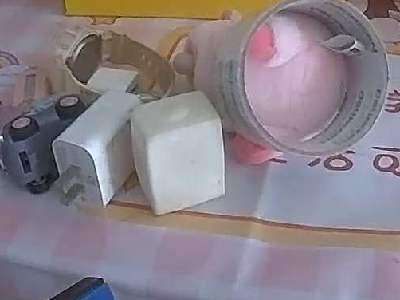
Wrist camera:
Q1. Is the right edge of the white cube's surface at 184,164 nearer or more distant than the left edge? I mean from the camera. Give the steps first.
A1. Normal (right, down, forward): [0.35, 0.53, -0.77]
Result: more distant

